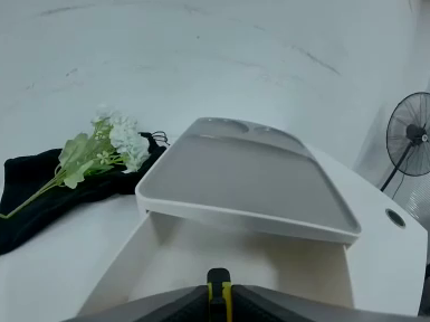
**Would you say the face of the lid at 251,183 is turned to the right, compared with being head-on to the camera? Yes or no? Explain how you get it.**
Normal (right, down, forward): (0.11, -0.88, -0.46)
Result: yes

